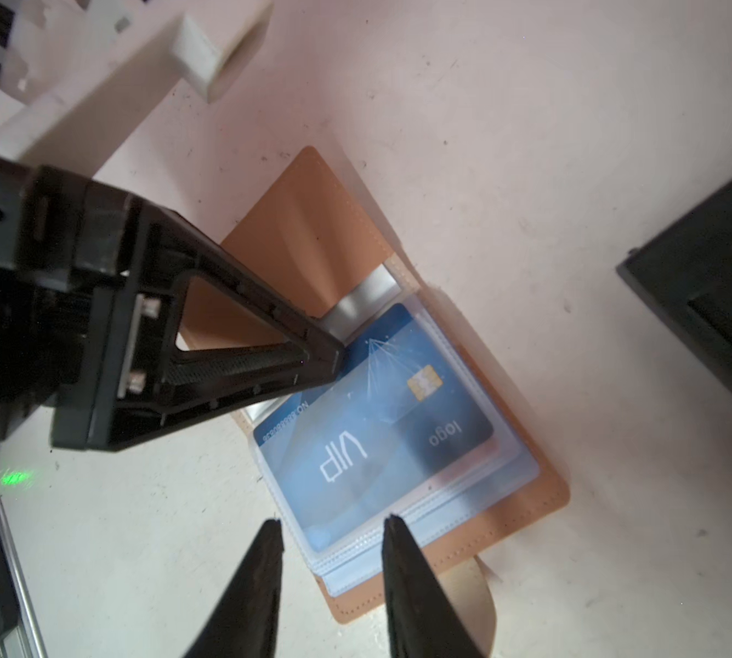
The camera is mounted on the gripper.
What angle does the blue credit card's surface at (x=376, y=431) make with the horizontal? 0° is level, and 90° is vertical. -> 2 deg
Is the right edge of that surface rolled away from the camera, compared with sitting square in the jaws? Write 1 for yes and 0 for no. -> 0
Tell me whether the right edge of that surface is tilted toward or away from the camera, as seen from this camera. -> Toward the camera
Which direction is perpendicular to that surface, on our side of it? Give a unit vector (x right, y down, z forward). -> (-0.33, -0.02, -0.94)
